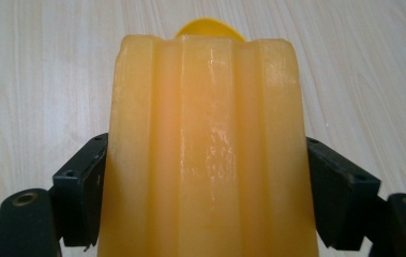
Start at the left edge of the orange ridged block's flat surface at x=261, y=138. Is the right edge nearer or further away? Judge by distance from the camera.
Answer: further away
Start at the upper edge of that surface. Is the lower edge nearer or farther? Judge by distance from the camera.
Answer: nearer
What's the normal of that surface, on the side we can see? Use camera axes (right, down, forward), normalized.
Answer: x=0.11, y=-0.21, z=-0.97
